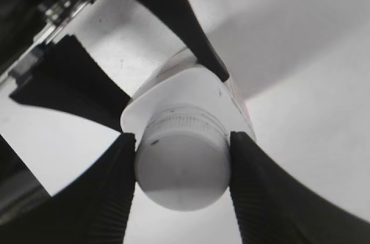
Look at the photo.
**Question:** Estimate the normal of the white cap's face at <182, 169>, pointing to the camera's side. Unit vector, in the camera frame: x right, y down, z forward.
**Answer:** [-0.09, 0.31, -0.95]

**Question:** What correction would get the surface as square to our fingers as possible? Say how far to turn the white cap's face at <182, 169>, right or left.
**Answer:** turn it right by 7°

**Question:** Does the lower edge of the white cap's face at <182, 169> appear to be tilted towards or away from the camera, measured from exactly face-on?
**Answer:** away

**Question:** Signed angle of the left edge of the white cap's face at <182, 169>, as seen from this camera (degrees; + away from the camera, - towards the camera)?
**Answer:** 6

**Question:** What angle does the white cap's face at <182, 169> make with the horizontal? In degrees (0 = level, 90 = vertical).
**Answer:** 5°

